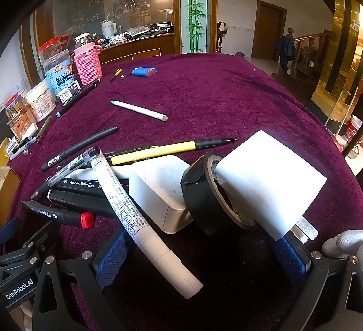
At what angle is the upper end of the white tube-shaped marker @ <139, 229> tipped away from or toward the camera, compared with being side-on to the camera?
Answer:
away by 28 deg
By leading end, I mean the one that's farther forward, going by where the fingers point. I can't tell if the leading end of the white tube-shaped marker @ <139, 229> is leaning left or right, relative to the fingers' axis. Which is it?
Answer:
left
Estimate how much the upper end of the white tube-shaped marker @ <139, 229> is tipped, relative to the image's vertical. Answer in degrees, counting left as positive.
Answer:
37
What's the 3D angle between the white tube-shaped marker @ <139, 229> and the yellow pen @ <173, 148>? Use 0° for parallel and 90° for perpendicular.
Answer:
62 deg
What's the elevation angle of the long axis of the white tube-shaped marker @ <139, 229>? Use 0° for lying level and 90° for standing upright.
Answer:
4 deg
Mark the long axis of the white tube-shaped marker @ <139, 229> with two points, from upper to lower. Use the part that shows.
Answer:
<95, 156> and <196, 292>
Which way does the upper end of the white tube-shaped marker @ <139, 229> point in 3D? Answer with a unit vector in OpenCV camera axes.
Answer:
(-0.64, -0.60, 0.47)
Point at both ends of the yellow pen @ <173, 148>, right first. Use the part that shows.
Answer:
<236, 139> and <111, 161>
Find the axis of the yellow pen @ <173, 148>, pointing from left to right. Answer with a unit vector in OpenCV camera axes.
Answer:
(0.98, -0.18, 0.11)
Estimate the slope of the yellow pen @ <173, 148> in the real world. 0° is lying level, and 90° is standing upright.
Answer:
4 deg
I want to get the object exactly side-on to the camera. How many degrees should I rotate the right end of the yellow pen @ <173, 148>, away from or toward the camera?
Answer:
turn it toward the camera by 6 deg
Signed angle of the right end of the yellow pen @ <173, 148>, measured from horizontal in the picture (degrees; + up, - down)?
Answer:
10
